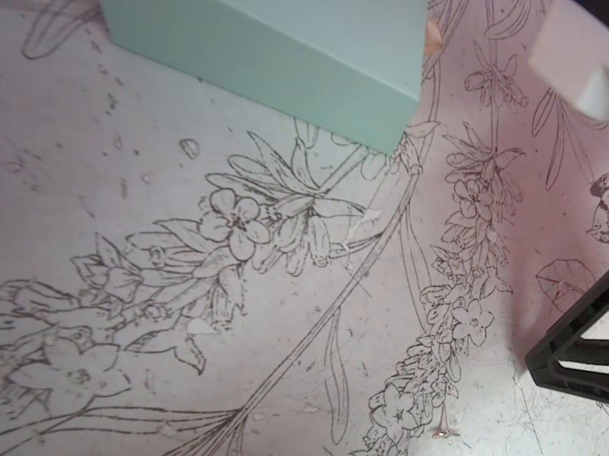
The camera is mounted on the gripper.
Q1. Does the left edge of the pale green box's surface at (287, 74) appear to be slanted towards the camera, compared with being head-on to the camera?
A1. Nope.

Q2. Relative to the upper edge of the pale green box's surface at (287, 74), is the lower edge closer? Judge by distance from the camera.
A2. Nope.

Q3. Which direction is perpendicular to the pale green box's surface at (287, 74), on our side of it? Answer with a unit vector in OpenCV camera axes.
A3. [-0.19, 0.91, -0.38]

